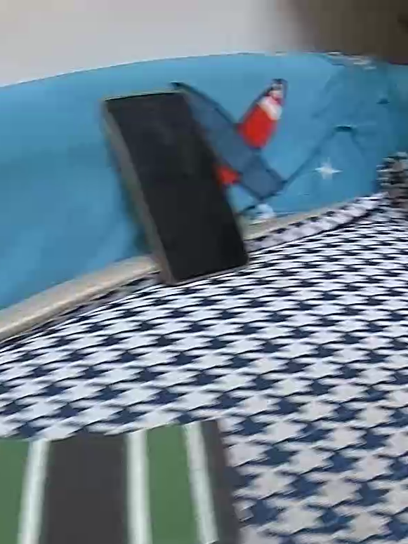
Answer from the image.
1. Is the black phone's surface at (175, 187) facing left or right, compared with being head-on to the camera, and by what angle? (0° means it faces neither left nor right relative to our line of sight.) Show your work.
Normal (right, down, forward): x=0.40, y=-0.24, z=-0.88
Result: Right by 22°.
